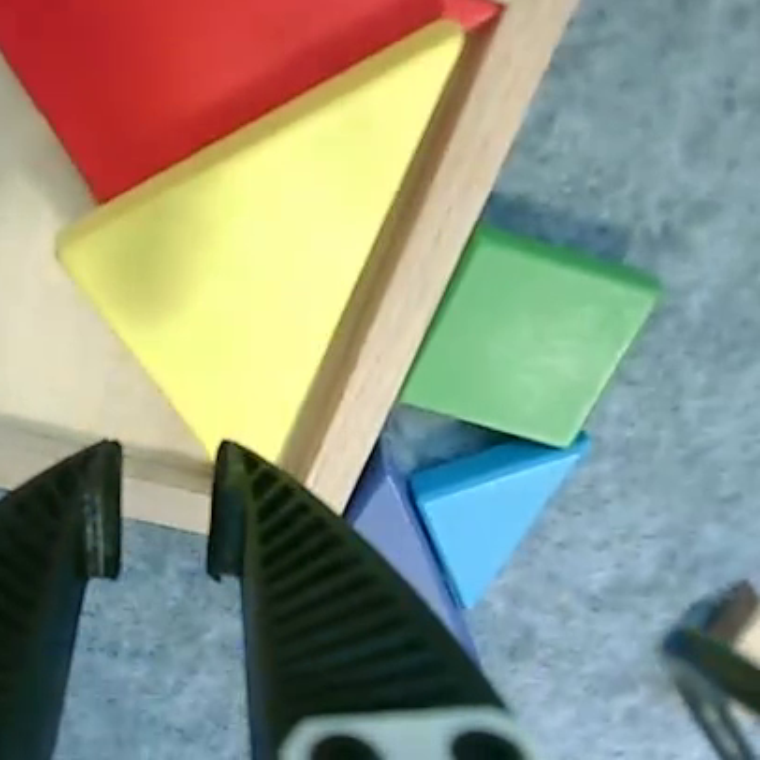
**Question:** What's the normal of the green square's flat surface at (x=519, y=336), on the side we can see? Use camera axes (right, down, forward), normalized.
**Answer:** x=0.16, y=0.51, z=-0.84

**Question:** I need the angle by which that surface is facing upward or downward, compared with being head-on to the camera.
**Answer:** down by 29°

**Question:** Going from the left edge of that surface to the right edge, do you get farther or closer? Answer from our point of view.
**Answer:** farther

